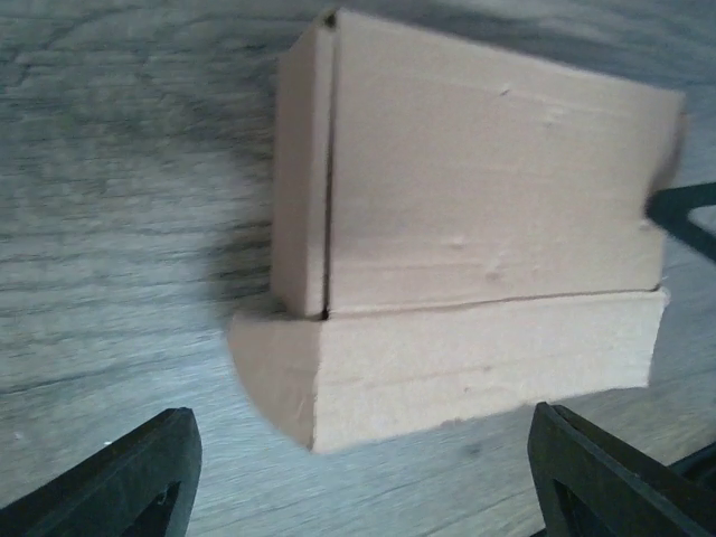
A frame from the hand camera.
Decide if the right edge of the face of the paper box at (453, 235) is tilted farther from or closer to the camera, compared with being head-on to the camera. farther
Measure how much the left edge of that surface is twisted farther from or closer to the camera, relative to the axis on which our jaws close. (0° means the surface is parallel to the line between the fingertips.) 27 degrees closer
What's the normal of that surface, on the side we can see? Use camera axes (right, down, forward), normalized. (0.44, 0.14, -0.89)
